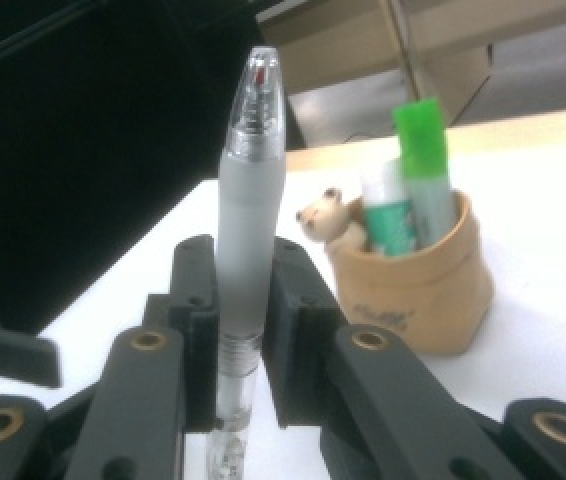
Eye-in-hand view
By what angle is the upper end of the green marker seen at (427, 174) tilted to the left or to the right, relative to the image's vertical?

Left by 9 degrees

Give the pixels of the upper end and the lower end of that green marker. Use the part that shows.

(416, 102) and (438, 244)

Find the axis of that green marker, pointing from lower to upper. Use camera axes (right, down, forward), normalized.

(-0.19, -0.97, -0.17)

